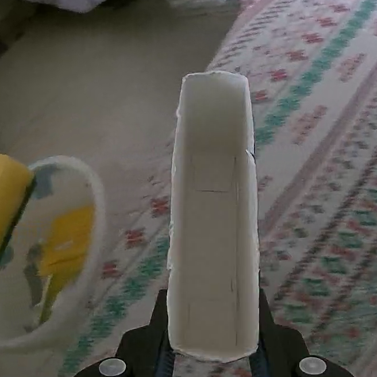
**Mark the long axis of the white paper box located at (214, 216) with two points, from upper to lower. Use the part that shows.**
(214, 71) and (214, 361)

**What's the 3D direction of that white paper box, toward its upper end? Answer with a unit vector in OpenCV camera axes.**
x=0.03, y=-0.92, z=0.40

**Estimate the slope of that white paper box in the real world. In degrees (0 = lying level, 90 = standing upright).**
7 degrees

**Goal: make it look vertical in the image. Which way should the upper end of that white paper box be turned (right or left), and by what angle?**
0 degrees

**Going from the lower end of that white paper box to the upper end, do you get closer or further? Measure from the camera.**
further

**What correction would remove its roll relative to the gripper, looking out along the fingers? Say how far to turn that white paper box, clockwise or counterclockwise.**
0 degrees

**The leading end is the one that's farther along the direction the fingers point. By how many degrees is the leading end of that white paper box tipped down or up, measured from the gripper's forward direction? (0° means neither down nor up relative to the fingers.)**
55 degrees up

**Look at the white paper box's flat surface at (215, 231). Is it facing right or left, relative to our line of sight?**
left

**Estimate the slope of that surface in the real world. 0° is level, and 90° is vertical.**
10 degrees

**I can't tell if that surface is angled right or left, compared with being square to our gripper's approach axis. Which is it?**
left

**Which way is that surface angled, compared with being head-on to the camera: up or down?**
up

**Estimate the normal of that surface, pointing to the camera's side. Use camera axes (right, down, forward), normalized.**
x=-0.22, y=-0.39, z=-0.89

